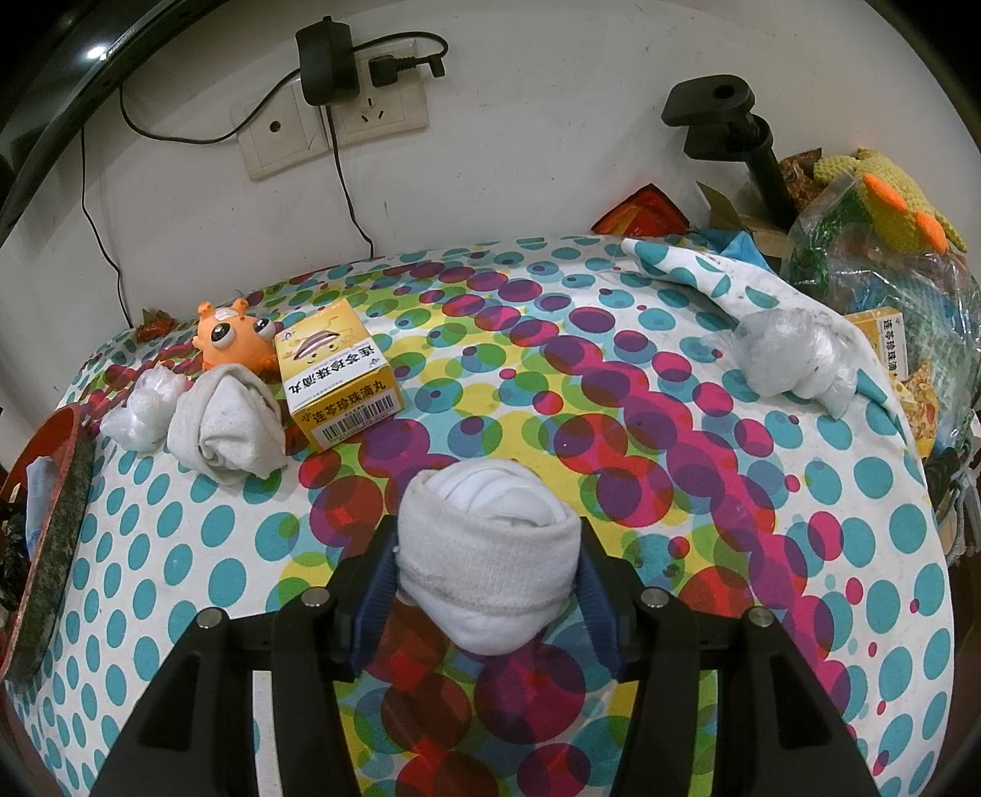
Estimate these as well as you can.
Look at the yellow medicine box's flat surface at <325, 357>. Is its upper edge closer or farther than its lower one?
farther

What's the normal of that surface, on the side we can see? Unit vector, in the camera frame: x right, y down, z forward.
(-0.12, -0.70, -0.71)

